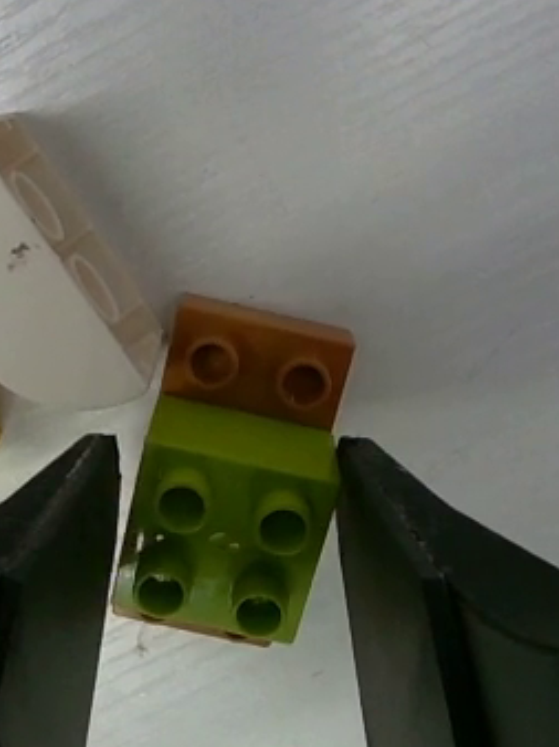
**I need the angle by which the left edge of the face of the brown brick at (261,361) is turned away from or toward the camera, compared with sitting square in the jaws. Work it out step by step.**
Normal (right, down, forward): [0.10, 0.13, -0.99]
Line between the fingertips: [1.00, -0.01, 0.04]
Result: toward by 3°

